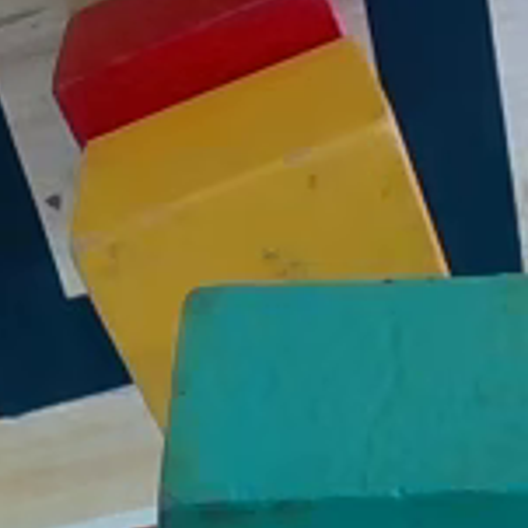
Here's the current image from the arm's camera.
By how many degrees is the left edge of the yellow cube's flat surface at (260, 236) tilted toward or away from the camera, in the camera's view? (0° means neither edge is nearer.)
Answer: toward by 2°
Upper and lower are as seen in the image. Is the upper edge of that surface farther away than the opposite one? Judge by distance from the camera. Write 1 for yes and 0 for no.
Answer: 0
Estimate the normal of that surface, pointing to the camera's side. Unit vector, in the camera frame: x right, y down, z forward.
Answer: x=0.03, y=0.37, z=-0.93
